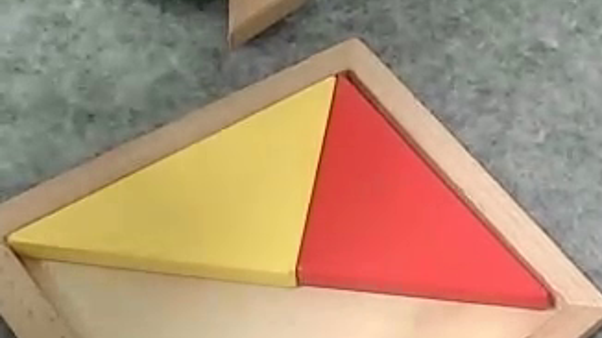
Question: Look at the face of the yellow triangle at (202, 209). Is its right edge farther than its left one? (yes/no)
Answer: No.

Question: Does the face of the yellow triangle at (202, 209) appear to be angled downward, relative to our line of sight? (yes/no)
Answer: No.

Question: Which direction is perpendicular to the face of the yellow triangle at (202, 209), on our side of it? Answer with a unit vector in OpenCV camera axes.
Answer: x=-0.07, y=-0.55, z=-0.83

